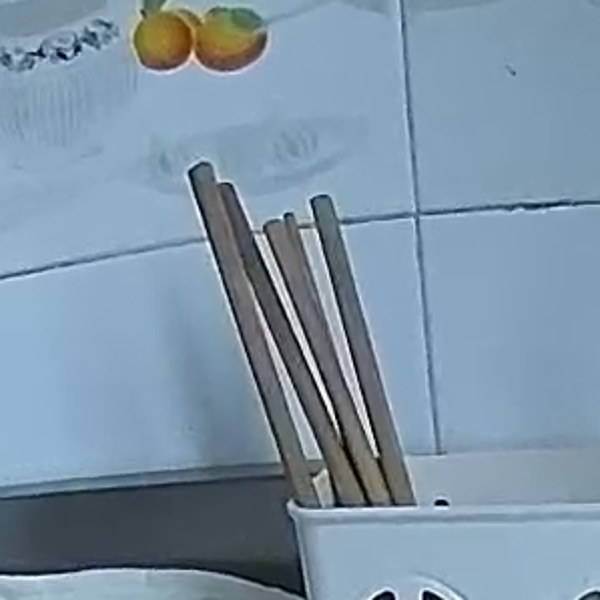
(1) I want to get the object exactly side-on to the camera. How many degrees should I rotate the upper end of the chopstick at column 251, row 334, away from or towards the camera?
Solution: turn it away from the camera by 7°
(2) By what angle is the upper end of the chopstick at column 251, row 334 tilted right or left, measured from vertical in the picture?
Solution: left by 18°
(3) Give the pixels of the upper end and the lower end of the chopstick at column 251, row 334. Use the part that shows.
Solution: column 198, row 163 and column 307, row 506
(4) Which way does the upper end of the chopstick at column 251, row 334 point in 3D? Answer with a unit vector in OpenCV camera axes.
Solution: x=-0.30, y=-0.95, z=-0.11
